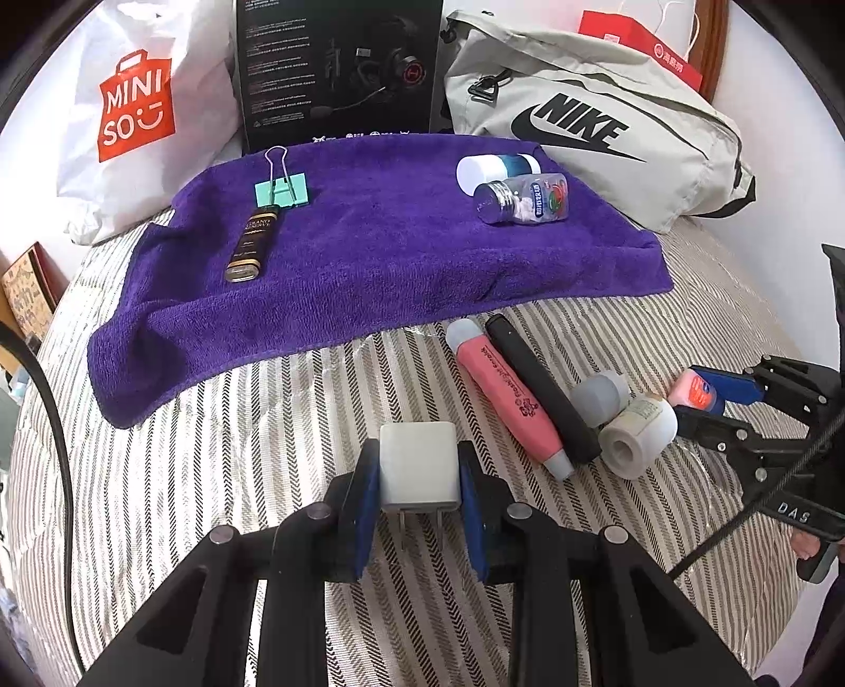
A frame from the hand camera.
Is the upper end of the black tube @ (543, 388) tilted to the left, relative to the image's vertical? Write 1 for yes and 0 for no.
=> 1
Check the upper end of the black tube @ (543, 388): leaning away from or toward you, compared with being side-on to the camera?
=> Away
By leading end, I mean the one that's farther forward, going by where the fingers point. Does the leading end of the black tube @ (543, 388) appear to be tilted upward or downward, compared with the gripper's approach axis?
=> Up
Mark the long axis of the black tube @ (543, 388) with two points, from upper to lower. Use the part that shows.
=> (490, 318) and (592, 460)
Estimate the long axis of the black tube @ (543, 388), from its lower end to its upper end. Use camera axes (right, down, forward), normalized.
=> [-0.48, -0.73, 0.48]
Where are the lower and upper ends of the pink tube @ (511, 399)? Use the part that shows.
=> (565, 478) and (453, 321)
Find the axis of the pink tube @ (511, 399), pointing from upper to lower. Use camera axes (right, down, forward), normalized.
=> [0.48, 0.72, -0.51]
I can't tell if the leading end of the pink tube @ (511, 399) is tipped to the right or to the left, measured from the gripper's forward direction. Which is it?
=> Left
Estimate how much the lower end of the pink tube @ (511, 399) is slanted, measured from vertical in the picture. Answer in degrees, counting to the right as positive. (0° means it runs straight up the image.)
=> 35
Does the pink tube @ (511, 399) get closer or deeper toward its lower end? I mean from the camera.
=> Closer
